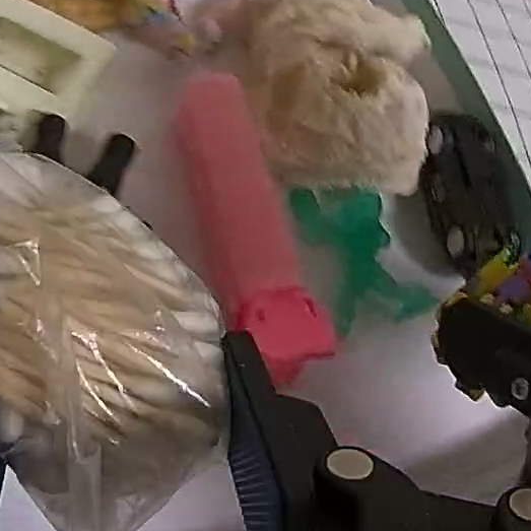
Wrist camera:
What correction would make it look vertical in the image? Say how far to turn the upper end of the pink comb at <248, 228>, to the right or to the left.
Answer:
Turn it 18 degrees right
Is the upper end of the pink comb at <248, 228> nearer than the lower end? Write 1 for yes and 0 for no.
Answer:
0
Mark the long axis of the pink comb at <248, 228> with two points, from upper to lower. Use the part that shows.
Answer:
<194, 76> and <296, 381>
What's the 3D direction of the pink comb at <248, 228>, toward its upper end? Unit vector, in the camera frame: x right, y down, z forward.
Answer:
[-0.30, -0.89, 0.35]
